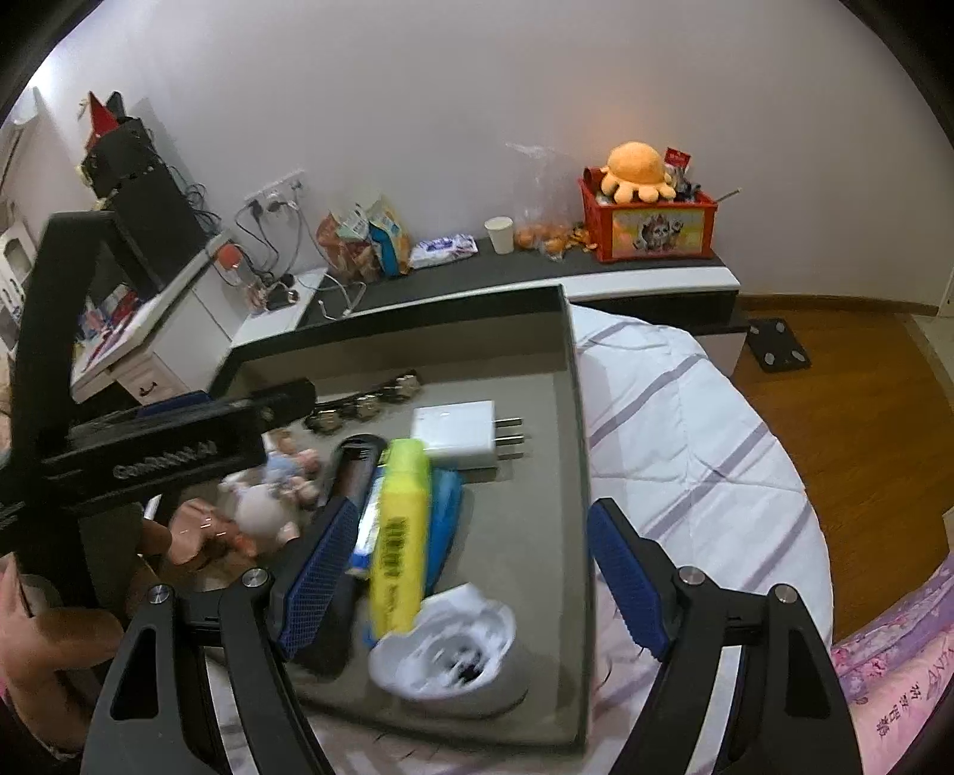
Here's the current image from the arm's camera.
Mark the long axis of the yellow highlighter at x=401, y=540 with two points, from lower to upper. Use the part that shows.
x=392, y=641 and x=413, y=439
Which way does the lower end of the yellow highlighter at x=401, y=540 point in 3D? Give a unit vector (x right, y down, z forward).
x=-0.05, y=0.85, z=-0.52
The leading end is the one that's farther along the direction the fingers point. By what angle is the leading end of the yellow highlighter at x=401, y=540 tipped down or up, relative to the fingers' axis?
47 deg up
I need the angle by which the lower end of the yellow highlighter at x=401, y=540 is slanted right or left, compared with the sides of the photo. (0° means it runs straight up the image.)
6 deg left
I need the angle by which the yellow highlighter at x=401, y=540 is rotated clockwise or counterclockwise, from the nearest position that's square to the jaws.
4 deg clockwise
